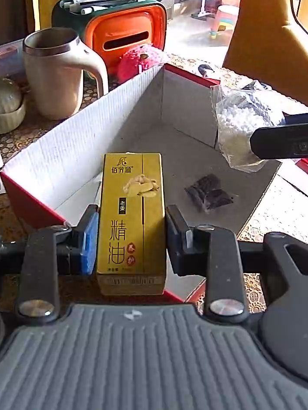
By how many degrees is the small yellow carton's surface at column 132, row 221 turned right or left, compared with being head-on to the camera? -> 0 deg
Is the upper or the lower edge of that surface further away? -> upper
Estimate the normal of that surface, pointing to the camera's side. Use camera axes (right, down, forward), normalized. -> [0.05, -0.55, -0.83]
